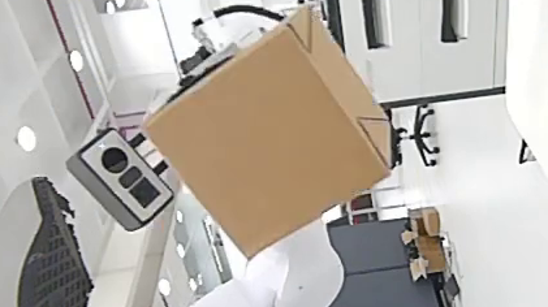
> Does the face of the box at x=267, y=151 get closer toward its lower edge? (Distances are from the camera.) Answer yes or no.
No
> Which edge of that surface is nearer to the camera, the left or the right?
Right
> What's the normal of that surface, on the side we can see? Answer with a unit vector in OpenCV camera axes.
[-0.16, 0.36, -0.92]
